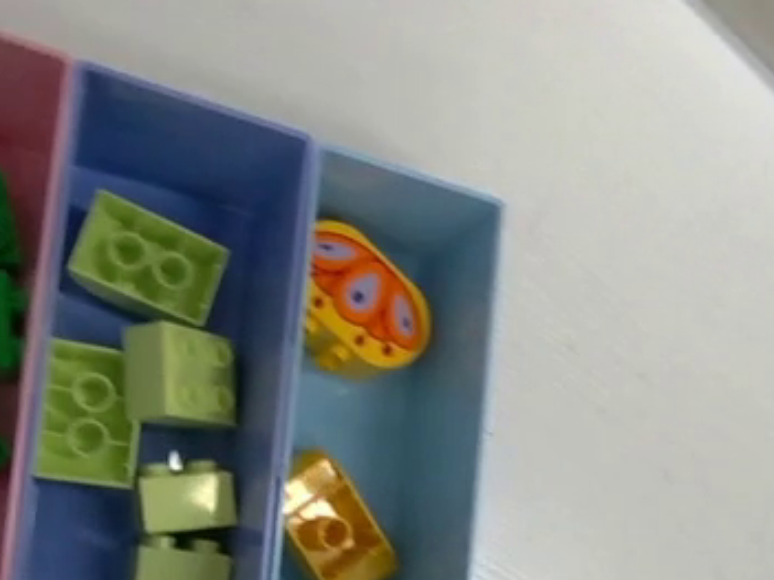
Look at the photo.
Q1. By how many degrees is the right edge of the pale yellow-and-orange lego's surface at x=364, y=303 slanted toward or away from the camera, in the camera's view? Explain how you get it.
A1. Normal (right, down, forward): [0.39, -0.27, -0.88]
Result: 23° away

